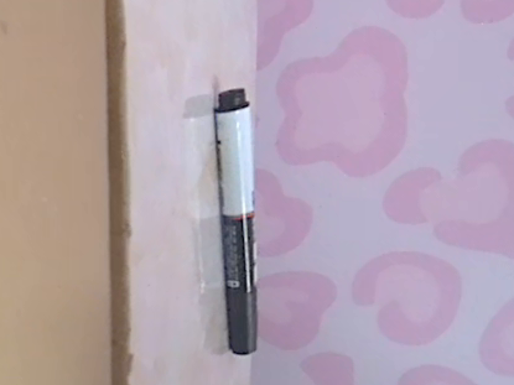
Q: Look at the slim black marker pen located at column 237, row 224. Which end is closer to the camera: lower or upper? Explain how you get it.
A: Ends: lower column 242, row 354; upper column 232, row 88
Axis, upper to lower (right, down, forward): [0.07, 0.97, 0.25]
Result: upper
